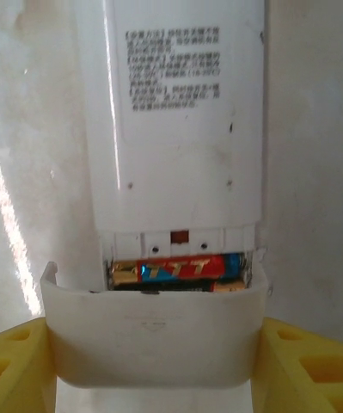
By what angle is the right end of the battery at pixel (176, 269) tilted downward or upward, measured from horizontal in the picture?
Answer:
up by 3°
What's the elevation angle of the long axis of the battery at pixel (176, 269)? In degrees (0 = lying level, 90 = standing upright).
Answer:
0°
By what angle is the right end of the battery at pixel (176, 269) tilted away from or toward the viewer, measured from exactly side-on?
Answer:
away by 7°
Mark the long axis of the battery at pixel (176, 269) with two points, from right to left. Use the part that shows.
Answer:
(245, 266) and (109, 273)
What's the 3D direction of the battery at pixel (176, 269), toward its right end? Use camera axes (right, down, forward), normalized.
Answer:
[0.99, -0.04, 0.11]
